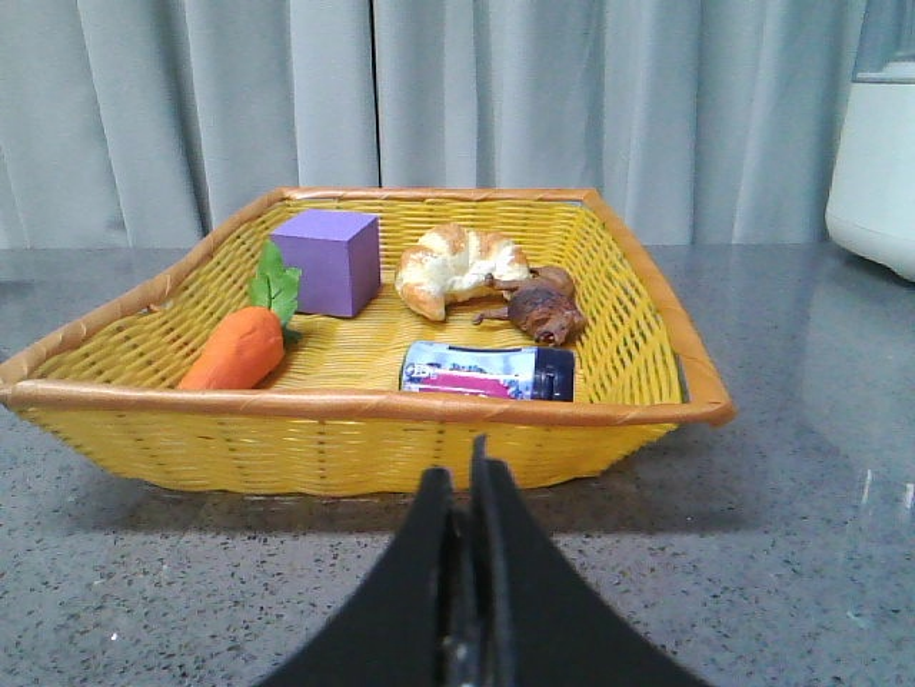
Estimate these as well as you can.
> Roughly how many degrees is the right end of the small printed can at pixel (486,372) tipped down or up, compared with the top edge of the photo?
down by 5 degrees
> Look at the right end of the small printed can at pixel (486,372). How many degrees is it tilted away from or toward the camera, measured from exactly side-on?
toward by 9 degrees
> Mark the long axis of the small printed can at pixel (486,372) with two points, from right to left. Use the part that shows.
(573,380) and (401,364)
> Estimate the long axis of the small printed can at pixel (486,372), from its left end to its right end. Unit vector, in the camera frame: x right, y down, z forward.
(0.98, 0.08, -0.20)
